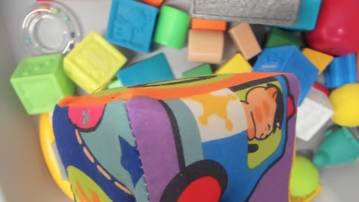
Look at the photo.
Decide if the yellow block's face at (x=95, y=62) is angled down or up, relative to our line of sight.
Up
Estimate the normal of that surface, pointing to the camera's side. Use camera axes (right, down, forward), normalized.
(0.30, -0.22, -0.93)
